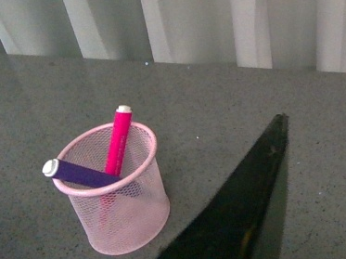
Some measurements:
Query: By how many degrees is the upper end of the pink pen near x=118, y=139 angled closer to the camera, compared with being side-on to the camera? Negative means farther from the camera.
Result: 15
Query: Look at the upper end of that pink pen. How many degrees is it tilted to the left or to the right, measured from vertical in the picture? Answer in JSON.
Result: {"direction": "right", "degrees": 12}
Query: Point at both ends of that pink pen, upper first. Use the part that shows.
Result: x=125, y=105 and x=111, y=175
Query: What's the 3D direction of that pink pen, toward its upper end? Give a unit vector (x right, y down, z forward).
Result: (0.16, -0.96, -0.21)
